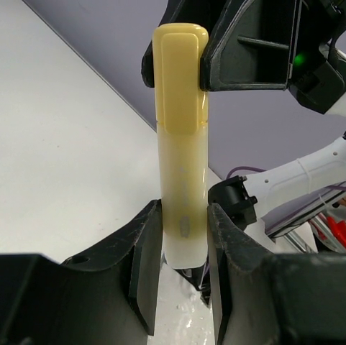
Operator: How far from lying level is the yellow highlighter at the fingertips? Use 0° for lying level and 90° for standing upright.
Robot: 44 degrees
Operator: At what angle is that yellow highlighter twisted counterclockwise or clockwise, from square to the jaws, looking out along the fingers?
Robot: 1 degree counterclockwise
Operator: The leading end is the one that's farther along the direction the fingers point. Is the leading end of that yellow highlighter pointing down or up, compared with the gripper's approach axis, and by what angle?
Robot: 63 degrees up
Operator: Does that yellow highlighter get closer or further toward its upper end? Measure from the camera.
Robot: closer
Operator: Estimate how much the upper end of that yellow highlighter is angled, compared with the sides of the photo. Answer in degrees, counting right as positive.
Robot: -2
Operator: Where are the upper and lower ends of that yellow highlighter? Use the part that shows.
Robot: x=177, y=23 and x=187, y=268
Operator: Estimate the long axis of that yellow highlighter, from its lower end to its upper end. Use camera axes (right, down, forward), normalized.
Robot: (-0.05, -0.92, -0.39)
